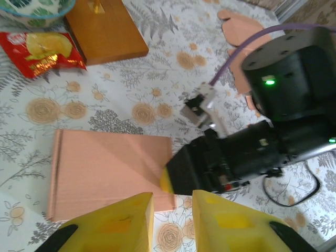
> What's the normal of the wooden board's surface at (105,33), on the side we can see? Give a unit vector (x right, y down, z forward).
x=0.43, y=-0.36, z=-0.83
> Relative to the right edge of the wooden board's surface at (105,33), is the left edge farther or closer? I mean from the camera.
Closer
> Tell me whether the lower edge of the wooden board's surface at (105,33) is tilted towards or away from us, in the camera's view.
Towards
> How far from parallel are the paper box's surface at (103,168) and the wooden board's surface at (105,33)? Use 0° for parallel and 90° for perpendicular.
6 degrees
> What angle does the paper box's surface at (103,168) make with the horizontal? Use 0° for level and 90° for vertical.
6 degrees
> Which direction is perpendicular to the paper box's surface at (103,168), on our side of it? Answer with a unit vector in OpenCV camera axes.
x=0.35, y=-0.32, z=-0.88
